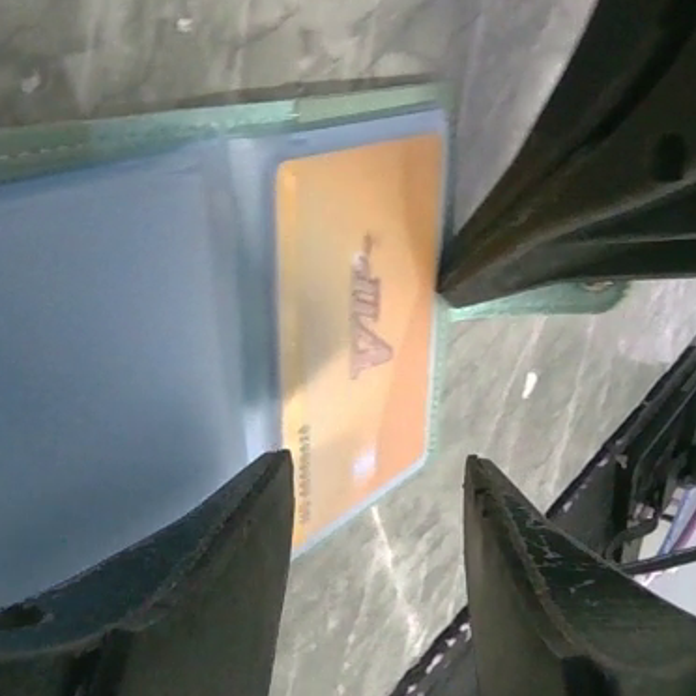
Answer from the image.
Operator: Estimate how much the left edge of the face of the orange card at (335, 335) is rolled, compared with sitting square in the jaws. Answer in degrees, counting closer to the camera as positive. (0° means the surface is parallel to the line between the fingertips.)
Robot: 55
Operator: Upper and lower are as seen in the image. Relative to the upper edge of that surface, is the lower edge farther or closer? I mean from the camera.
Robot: farther
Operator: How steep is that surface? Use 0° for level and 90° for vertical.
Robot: 0 degrees
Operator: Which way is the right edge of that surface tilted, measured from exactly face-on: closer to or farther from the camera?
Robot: farther
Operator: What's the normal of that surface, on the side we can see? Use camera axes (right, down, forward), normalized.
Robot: x=0.77, y=0.26, z=-0.58
